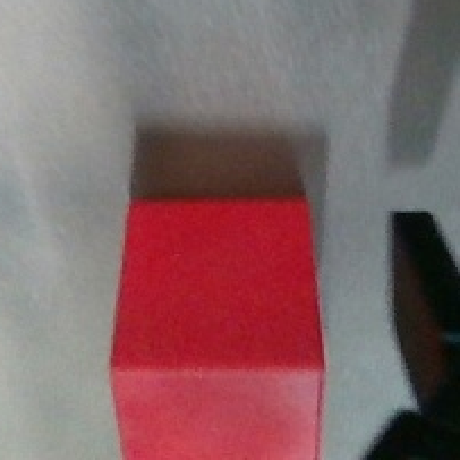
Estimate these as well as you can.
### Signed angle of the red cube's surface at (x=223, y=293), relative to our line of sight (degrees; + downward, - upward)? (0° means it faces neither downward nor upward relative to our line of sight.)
-37

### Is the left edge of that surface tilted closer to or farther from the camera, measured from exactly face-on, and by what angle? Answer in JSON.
{"direction": "farther", "degrees": 2}

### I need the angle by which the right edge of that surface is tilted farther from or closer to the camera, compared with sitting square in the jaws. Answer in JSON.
{"direction": "closer", "degrees": 1}

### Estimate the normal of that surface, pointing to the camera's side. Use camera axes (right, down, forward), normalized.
x=-0.02, y=-0.65, z=-0.76

